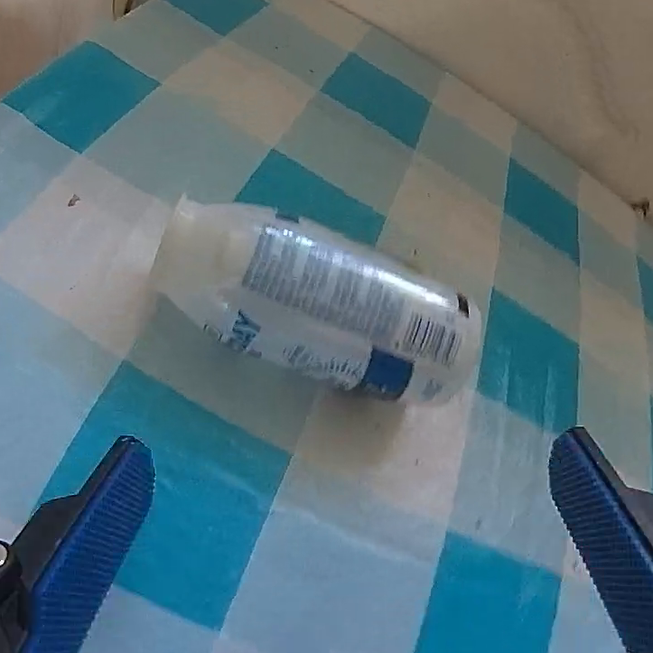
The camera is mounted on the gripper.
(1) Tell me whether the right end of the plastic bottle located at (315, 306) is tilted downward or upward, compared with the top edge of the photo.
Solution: down
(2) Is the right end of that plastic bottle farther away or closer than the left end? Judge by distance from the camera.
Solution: farther away
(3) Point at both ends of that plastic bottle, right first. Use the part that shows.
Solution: (473, 370) and (158, 241)
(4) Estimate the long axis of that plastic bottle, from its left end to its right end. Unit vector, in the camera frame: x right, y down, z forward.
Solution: (0.90, 0.36, 0.22)
